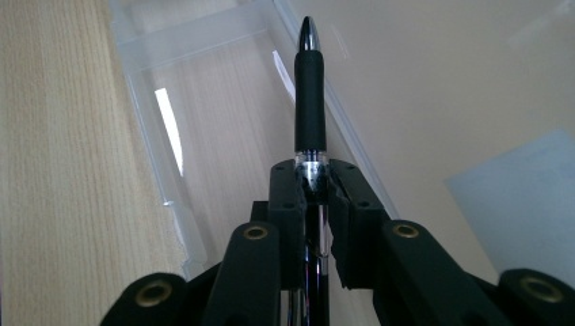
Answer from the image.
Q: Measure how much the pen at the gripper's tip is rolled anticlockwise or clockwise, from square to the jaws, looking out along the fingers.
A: Anticlockwise by 2°
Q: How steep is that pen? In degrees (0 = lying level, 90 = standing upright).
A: 8°
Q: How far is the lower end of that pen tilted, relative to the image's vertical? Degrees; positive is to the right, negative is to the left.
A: 2
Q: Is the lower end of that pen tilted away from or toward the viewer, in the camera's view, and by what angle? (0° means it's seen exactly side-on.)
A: Toward by 10°
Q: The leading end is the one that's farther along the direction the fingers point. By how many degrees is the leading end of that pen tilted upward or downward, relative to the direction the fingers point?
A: Up by 63°
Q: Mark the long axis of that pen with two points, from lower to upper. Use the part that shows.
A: 319,325 and 308,16
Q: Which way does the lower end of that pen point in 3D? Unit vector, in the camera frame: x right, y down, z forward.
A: [0.02, 0.99, -0.16]
